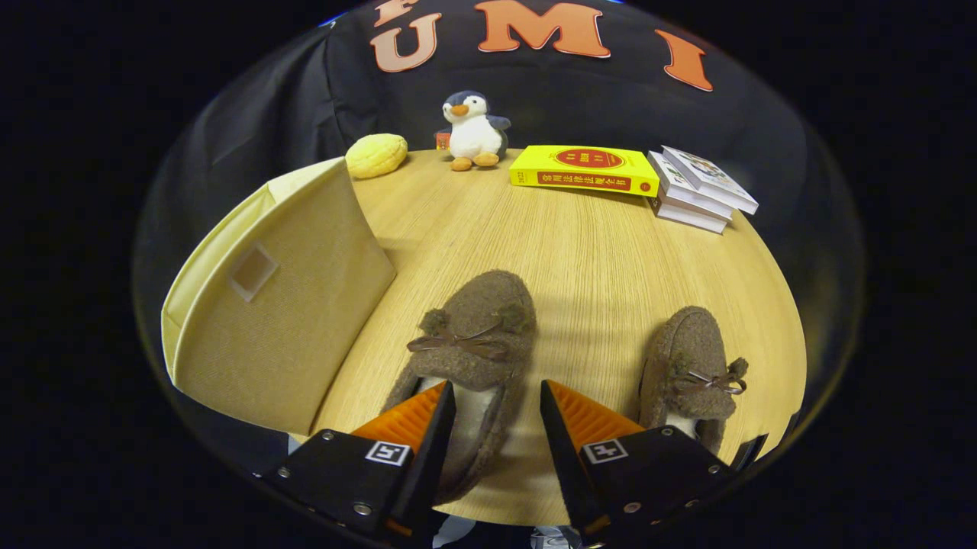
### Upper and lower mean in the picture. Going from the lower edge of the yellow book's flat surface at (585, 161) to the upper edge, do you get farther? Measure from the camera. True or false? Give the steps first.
Normal (right, down, forward): (-0.21, -0.65, -0.73)
Result: True.

